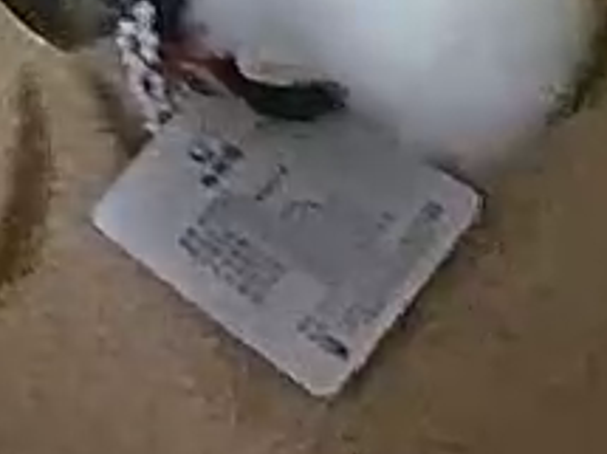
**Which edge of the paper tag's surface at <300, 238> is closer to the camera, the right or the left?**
Right

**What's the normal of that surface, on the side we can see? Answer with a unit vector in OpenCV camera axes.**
x=-0.29, y=-0.24, z=-0.93

